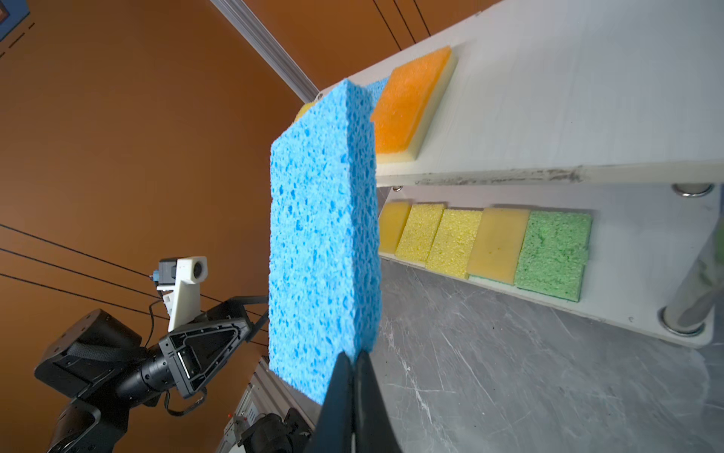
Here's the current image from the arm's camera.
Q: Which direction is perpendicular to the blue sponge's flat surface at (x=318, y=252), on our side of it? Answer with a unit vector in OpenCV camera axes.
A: [-0.73, -0.07, -0.68]
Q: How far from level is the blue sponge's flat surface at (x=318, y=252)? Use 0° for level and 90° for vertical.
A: 24°.
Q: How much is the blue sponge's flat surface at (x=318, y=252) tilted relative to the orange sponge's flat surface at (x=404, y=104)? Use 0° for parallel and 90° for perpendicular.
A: 24°.
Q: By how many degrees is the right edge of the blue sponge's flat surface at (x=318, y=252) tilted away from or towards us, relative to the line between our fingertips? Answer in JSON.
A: {"direction": "towards", "degrees": 49}
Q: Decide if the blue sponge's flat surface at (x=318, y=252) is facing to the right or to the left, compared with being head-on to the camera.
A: Left.
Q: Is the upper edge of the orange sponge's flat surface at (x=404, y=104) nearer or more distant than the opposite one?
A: More distant.
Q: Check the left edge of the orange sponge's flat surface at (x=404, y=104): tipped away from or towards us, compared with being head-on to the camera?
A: Away.
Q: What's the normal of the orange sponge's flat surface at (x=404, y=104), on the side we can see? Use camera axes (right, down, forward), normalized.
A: [-0.60, -0.46, -0.65]
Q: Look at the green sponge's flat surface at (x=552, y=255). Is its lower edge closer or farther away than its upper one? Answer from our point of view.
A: Closer.
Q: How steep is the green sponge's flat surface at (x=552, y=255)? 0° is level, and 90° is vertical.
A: 1°.
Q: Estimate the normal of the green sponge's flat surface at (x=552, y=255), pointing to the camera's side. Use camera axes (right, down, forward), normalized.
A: [-0.62, -0.46, -0.63]
